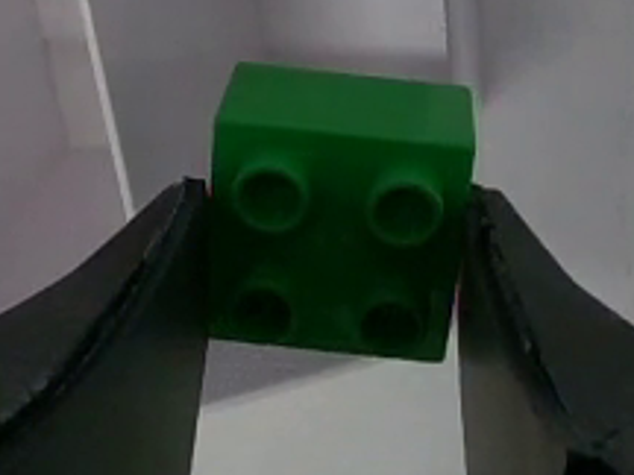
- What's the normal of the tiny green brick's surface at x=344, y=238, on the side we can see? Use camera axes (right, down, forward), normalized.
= (-0.08, 0.48, -0.87)
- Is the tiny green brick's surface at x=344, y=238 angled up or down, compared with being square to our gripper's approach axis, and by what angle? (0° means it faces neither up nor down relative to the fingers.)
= Up by 30 deg
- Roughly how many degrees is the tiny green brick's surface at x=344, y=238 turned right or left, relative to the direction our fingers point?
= Left by 1 deg
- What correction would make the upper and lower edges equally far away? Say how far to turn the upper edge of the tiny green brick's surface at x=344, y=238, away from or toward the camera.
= Turn it away from the camera by 29 deg
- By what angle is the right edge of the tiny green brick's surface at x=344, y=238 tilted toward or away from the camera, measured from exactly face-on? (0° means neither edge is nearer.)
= Toward by 4 deg
